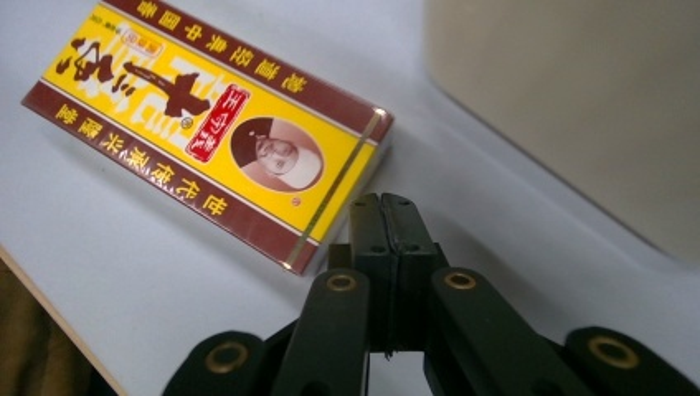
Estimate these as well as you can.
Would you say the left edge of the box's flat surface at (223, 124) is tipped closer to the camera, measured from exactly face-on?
no
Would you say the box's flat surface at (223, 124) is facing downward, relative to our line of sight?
no
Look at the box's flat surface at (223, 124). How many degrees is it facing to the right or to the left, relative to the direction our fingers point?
left by 5°
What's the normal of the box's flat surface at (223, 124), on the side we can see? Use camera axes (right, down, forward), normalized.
(-0.07, -0.20, -0.98)
